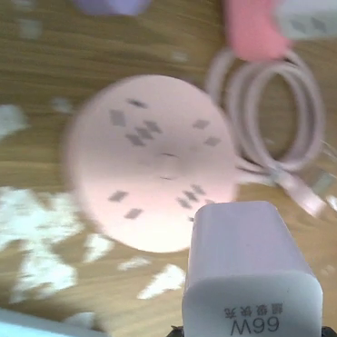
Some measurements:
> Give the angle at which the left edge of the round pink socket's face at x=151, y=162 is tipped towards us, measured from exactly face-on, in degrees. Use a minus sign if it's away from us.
24
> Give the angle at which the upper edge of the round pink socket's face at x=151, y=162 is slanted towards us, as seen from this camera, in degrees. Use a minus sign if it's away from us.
-1
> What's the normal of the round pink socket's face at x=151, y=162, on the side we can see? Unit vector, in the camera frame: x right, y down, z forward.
(0.44, 0.01, -0.90)
